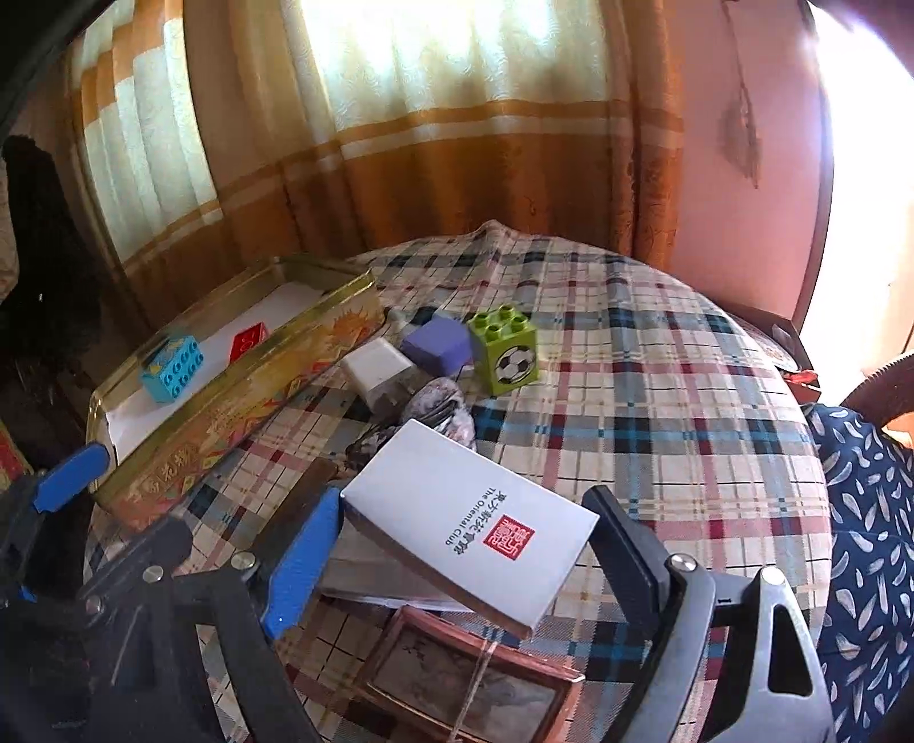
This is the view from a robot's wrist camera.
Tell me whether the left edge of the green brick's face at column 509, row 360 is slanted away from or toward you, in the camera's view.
Toward.
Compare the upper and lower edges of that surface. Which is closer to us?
Upper.
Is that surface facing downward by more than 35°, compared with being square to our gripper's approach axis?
No.
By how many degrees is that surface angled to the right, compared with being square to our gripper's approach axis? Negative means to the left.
21
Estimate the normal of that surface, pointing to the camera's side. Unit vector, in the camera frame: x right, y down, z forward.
[0.32, 0.53, -0.78]
